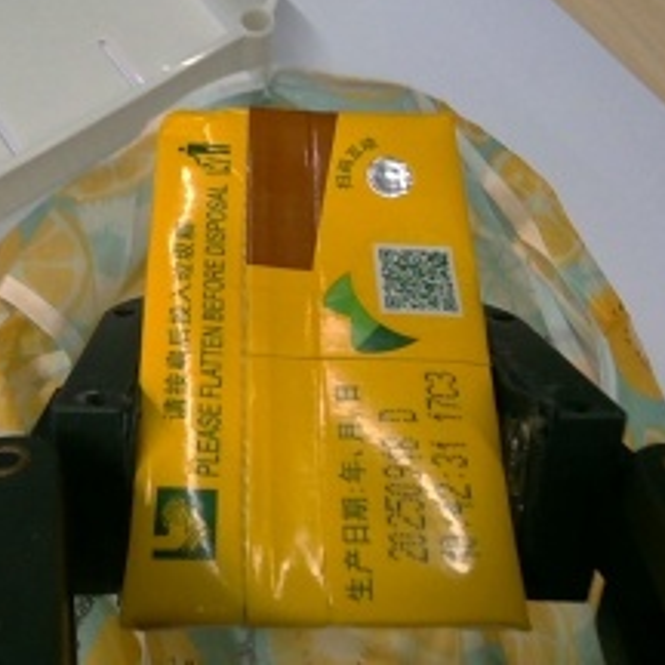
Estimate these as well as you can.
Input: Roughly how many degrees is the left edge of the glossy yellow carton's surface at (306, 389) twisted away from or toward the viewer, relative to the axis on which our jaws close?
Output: Away by 1°.
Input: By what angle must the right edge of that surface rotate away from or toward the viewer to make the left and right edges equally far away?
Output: Turn it toward the viewer by 6°.
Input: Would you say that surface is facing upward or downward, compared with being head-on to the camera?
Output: Up.
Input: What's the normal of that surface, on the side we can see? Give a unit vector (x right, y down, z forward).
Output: (0.13, -0.35, -0.93)
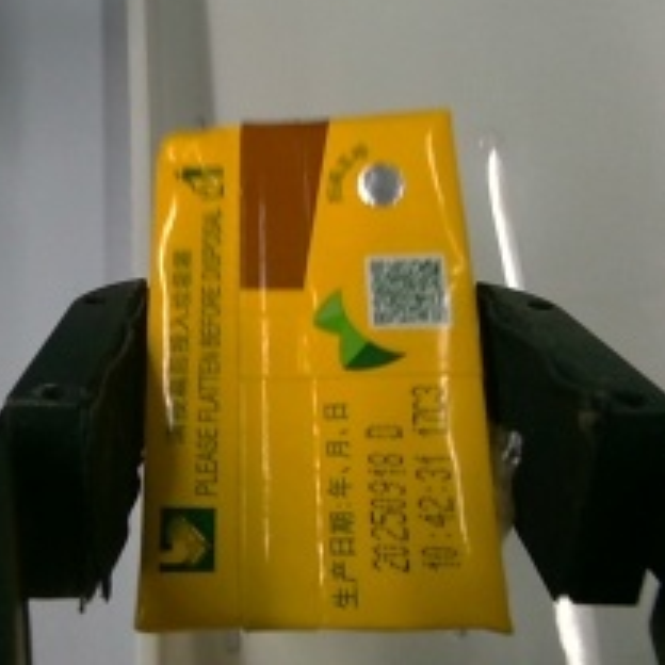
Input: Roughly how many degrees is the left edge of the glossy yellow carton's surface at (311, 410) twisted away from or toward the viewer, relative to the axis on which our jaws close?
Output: Away by 5°.
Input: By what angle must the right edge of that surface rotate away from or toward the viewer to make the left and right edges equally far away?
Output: Turn it toward the viewer by 1°.
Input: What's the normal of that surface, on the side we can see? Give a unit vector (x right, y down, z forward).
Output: (0.05, -0.25, -0.97)
